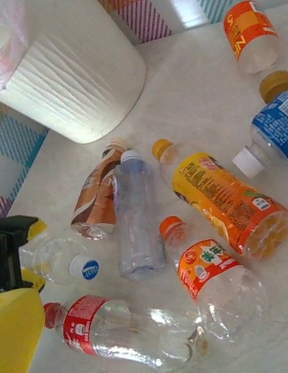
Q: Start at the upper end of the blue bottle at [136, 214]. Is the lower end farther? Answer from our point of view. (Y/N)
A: N
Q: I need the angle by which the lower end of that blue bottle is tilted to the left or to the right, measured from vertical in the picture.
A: Right by 6°
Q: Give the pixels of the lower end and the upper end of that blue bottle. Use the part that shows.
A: [143, 280] and [130, 150]
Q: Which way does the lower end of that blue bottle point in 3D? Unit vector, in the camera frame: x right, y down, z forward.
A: [0.10, 0.81, -0.58]
